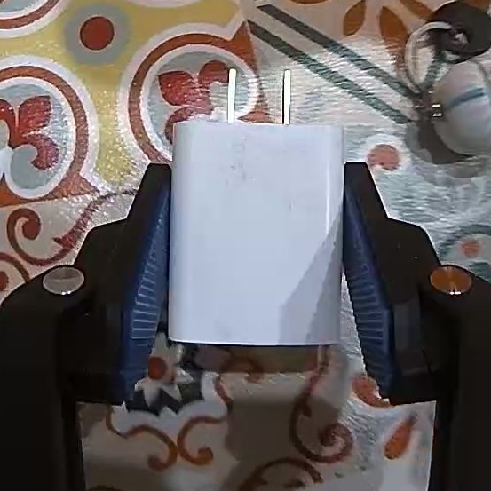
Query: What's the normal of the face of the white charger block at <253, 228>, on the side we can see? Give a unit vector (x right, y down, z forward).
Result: (0.02, -0.03, -1.00)
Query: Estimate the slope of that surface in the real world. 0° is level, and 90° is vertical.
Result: 5°
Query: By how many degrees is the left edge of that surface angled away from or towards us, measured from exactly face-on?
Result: Towards by 2°
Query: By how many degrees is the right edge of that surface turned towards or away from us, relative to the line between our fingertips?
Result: Away by 1°
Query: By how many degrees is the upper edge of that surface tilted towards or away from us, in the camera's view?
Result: Away by 3°
